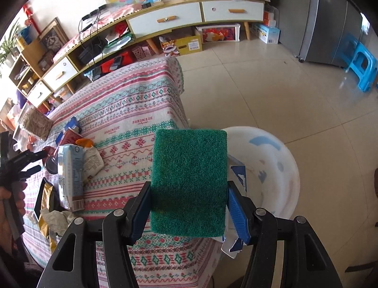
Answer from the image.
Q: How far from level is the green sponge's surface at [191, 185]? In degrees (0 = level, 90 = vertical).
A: 14 degrees.
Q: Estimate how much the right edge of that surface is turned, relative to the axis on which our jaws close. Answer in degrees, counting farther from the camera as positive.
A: -5
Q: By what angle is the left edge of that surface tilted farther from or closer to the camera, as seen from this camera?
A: Farther by 5 degrees.
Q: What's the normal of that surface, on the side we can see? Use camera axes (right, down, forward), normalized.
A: (-0.10, -0.22, -0.97)
